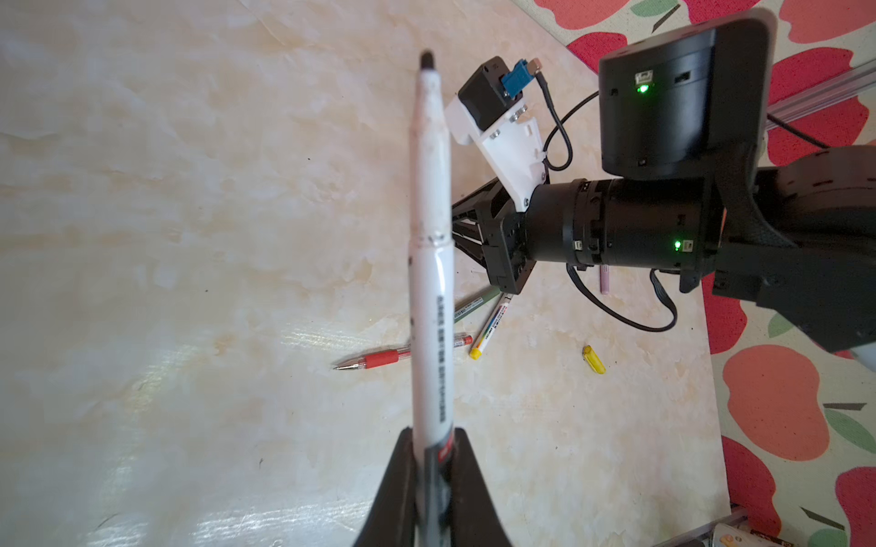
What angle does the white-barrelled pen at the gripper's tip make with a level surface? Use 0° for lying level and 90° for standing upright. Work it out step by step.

Ends: upper (428, 51); lower (432, 546)
Axis, lower to upper (right, down, forward): [0.00, -0.97, -0.23]
Up: [0.53, -0.16, -0.83]
Result: 21 deg

